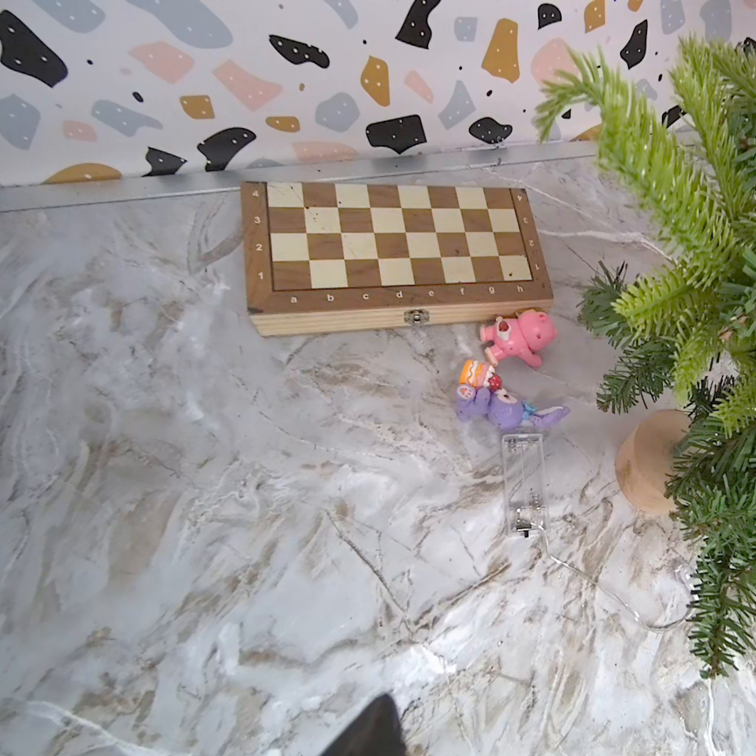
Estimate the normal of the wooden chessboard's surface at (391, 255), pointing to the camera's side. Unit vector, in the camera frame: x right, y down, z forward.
[-0.09, -0.44, -0.89]
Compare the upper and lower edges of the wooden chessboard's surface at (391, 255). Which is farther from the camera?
The upper edge.
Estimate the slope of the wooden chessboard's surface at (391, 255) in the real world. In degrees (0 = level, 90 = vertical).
2°.
